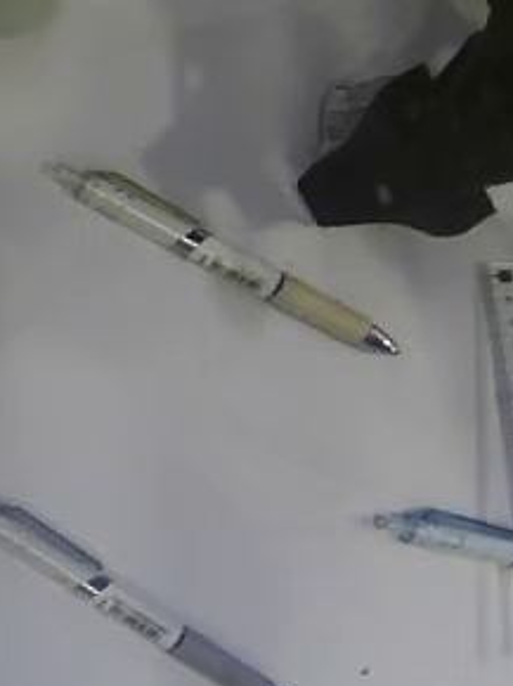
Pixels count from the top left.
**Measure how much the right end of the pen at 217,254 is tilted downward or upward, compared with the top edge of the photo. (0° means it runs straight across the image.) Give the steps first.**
Ends: right 396,355; left 47,159
Result: 29 degrees downward

